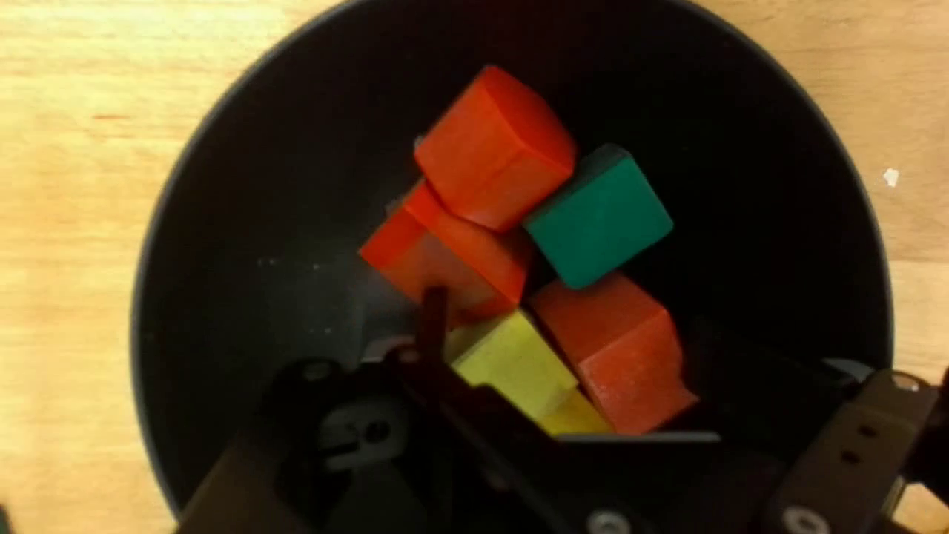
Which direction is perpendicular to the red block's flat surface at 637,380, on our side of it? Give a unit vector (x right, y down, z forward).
(0.15, 0.14, -0.98)
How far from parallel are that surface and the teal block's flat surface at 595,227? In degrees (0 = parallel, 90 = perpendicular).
20 deg.
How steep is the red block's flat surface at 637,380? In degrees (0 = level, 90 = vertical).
8 deg.
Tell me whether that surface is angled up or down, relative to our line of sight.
Down.
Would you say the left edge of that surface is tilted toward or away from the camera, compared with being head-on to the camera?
Toward the camera.
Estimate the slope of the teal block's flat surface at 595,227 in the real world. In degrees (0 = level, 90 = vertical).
20 deg.
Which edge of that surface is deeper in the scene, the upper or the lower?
The lower edge.
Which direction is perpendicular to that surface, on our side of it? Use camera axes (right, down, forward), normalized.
(-0.06, 0.40, -0.91)
